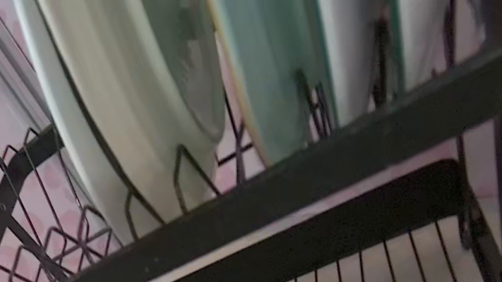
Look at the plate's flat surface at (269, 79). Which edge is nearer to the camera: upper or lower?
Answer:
The upper edge.
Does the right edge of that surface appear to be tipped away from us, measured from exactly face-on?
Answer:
Yes.
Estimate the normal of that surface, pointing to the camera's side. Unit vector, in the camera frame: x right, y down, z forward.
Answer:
x=0.16, y=0.44, z=-0.88
